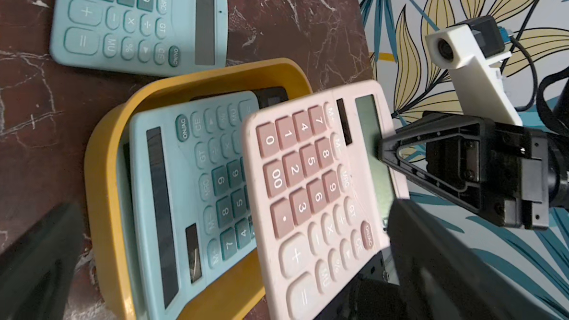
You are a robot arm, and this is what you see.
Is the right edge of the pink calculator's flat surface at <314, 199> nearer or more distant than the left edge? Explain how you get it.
Normal (right, down, forward): (0.71, 0.03, -0.70)
Result: more distant

